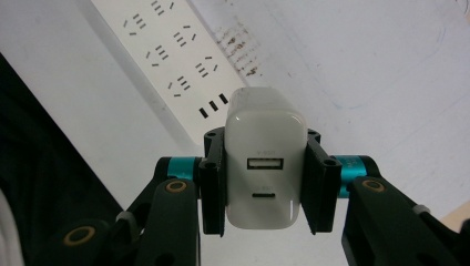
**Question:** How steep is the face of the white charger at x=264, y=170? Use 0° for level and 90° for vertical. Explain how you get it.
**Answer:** Normal (right, down, forward): [-0.02, 0.28, -0.96]
Up: [0.04, 0.07, -1.00]
Result: 13°

